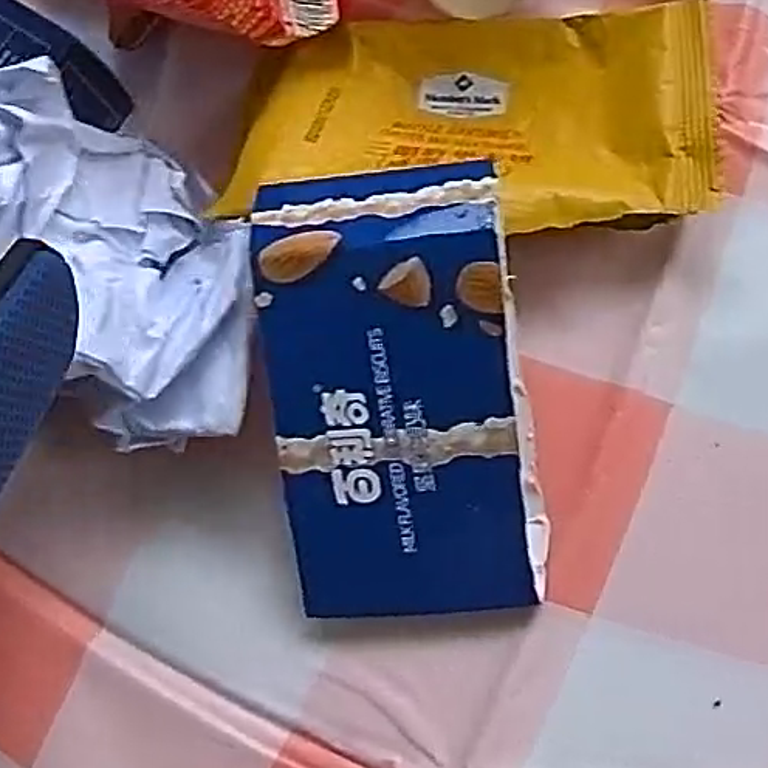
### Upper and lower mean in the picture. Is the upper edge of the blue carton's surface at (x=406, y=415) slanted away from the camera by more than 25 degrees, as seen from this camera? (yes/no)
no

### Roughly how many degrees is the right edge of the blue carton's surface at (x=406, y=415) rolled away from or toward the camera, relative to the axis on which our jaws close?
3 degrees toward

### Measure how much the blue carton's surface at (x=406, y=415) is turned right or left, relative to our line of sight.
7 degrees left

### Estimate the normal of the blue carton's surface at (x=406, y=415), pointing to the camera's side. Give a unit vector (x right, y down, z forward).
x=-0.14, y=0.25, z=-0.96

